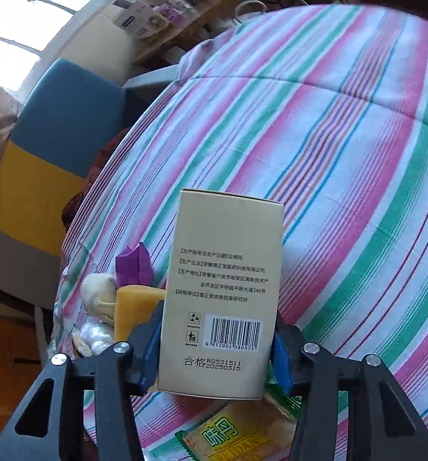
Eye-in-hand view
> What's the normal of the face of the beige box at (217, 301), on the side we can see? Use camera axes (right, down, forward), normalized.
(-0.04, -0.29, -0.96)
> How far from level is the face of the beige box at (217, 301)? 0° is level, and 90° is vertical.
35 deg
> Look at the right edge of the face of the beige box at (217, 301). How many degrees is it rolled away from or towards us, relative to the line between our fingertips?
Towards by 2 deg
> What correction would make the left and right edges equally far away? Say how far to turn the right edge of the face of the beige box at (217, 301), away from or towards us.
Turn it away from us by 1 deg
